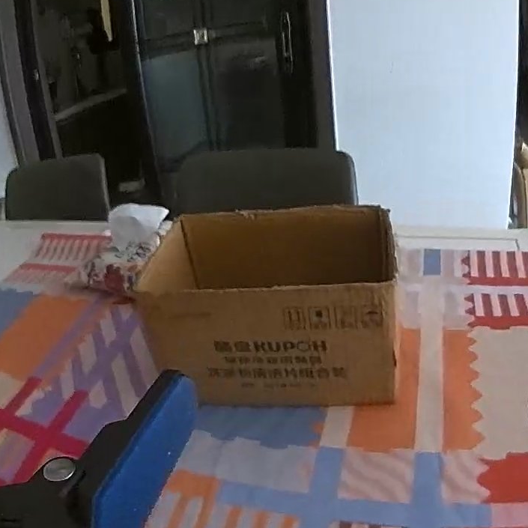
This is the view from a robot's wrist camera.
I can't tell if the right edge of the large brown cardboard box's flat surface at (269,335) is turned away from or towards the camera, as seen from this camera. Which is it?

Towards

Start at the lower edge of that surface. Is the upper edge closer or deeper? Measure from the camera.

Closer

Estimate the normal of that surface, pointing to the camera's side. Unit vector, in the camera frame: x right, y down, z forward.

(-0.17, 0.55, -0.82)

